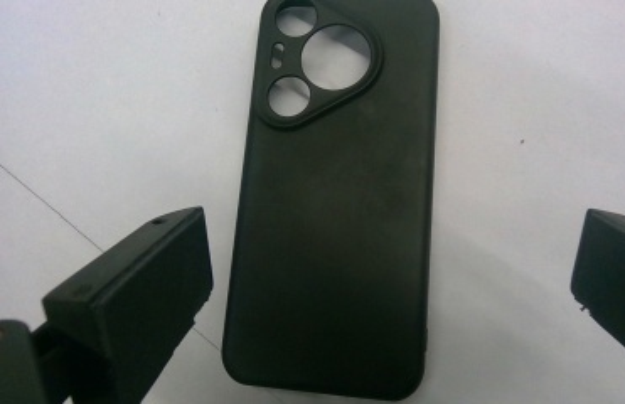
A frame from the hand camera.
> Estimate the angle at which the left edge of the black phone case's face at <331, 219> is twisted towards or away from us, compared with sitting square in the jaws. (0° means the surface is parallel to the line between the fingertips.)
6° away
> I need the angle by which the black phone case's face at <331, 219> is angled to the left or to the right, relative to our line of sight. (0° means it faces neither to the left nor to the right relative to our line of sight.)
10° left
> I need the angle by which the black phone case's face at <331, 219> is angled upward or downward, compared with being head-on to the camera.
6° up
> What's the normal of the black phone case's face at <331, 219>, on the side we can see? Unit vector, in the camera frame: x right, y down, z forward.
x=-0.22, y=-0.15, z=-0.96
